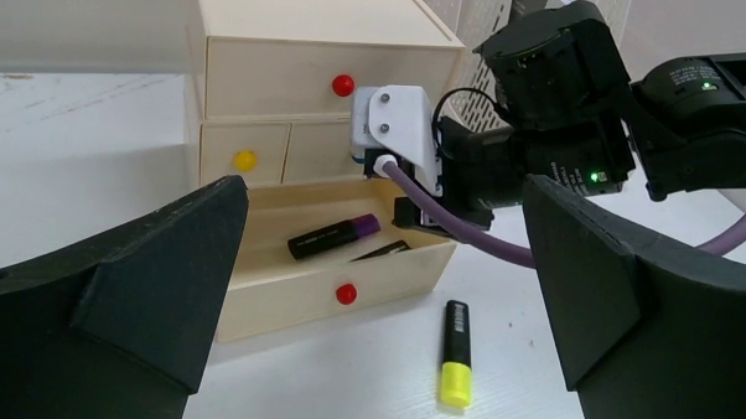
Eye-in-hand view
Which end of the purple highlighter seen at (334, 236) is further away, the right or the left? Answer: Right.
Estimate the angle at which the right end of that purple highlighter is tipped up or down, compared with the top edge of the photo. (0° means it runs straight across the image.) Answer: Up by 19 degrees.
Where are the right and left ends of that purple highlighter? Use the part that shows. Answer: (378, 221) and (289, 251)
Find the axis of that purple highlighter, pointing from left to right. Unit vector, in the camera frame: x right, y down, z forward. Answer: x=0.84, y=-0.27, z=0.47
